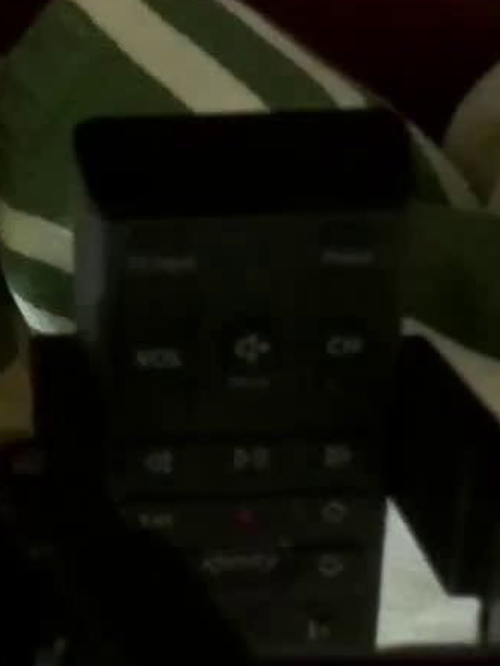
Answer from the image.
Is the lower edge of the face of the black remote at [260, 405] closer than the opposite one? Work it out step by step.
Normal (right, down, forward): [0.25, 0.38, -0.89]
Result: no
